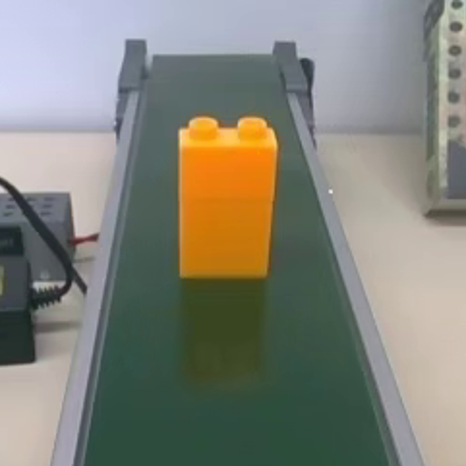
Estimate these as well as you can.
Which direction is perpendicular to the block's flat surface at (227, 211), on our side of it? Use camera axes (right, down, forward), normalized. [0.04, 0.44, -0.90]
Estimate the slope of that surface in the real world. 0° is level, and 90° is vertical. 88 degrees
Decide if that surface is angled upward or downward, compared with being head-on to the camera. Downward
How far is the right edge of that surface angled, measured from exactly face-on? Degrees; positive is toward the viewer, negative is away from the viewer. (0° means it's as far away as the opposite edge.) -2
